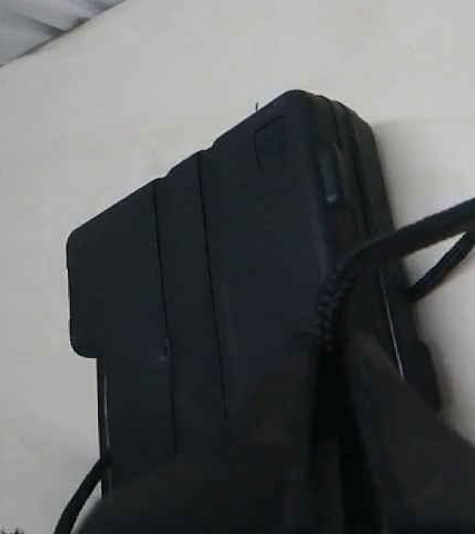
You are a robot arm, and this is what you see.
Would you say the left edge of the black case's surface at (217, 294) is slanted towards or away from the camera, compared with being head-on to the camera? away
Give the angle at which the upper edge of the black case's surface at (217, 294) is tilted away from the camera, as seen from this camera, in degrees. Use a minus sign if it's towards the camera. 6
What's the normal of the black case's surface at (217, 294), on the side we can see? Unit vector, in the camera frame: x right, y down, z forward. x=-0.72, y=-0.11, z=-0.69
